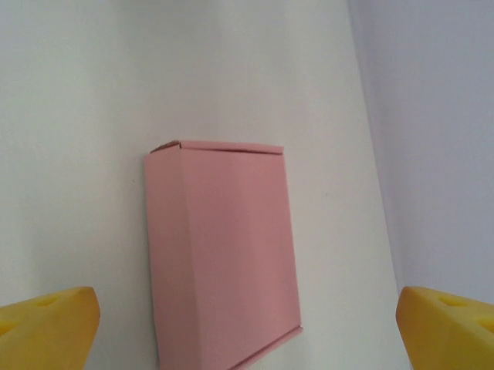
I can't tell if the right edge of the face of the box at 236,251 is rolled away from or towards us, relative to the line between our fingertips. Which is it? Away from us.
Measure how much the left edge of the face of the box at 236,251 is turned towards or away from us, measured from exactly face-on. Towards us by 44 degrees.
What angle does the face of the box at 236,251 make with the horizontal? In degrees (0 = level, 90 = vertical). 1 degree.
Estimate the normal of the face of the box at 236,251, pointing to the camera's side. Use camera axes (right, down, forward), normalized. (0.72, -0.11, -0.69)
